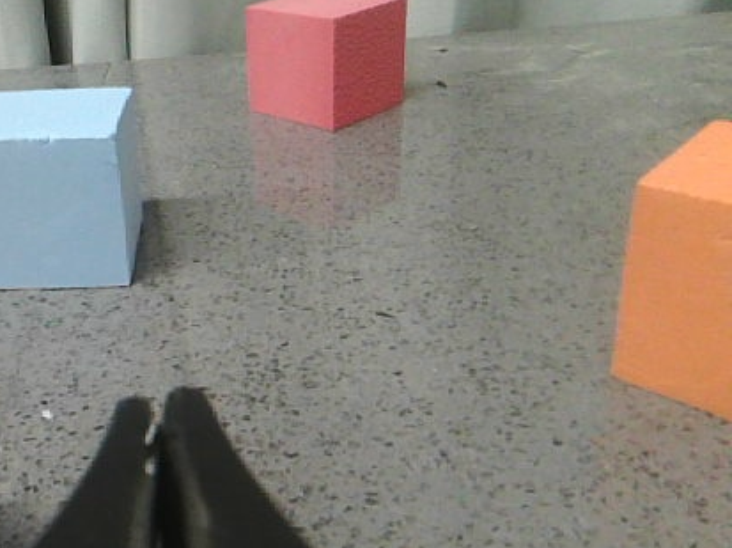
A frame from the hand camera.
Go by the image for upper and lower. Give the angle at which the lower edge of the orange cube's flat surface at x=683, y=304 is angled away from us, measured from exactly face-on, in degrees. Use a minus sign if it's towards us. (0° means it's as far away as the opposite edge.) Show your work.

Normal (right, down, forward): x=-0.57, y=0.40, z=-0.72
Result: 27

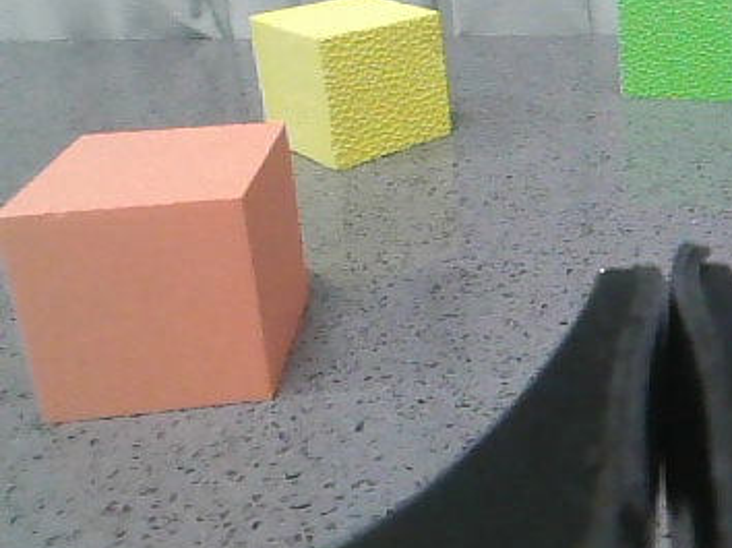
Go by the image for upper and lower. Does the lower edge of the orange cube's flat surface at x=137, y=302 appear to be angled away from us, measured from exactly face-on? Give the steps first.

Normal (right, down, forward): x=-0.10, y=0.47, z=-0.88
Result: Yes.

